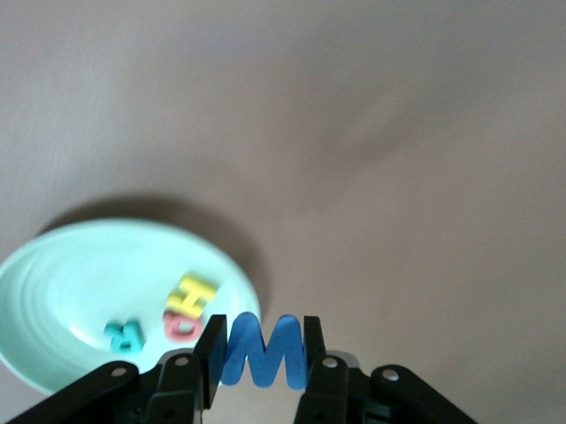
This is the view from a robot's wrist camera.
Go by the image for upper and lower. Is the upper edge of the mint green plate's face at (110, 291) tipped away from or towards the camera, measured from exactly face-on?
Towards.
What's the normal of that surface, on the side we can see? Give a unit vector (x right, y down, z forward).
(0.14, 0.46, -0.88)
